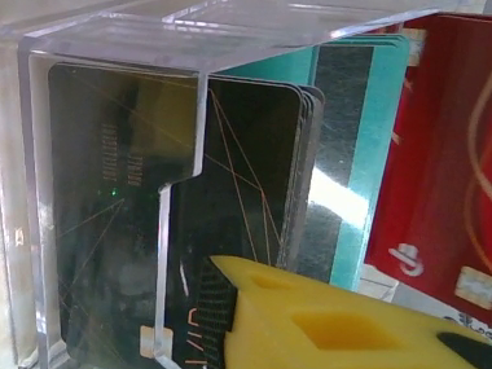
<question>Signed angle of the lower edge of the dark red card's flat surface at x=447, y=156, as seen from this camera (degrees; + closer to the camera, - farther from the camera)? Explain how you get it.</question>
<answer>Normal (right, down, forward): (-0.28, 0.45, -0.85)
Result: -24</answer>
